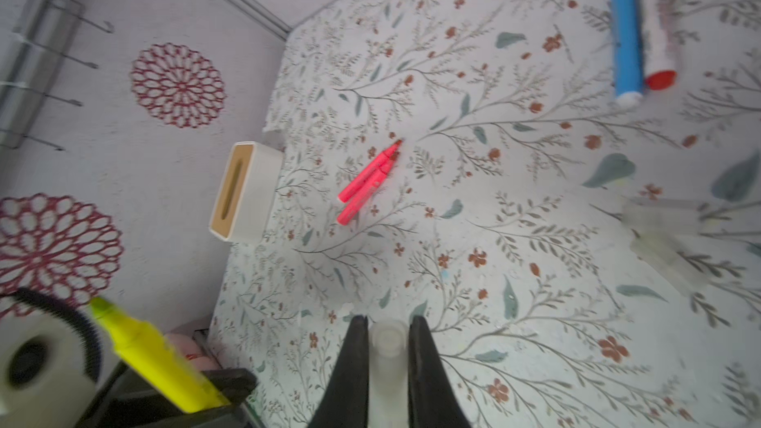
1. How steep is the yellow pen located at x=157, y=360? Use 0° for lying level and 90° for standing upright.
46 degrees
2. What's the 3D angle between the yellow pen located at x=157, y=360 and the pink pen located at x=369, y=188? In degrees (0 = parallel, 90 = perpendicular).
58 degrees
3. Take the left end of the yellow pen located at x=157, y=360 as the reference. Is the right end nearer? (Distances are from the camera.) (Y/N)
N
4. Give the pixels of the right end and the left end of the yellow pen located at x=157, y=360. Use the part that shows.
x=218, y=418 and x=92, y=299
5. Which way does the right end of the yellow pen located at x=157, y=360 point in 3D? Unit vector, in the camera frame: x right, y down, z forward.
x=0.33, y=0.79, z=0.51
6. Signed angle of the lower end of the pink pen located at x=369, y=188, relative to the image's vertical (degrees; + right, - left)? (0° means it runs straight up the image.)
-40
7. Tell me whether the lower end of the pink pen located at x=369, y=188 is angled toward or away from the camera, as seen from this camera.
away
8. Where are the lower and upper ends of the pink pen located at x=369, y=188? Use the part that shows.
x=339, y=224 and x=398, y=153
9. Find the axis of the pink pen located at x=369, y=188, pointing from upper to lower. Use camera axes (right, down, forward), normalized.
x=-0.63, y=0.67, z=0.40
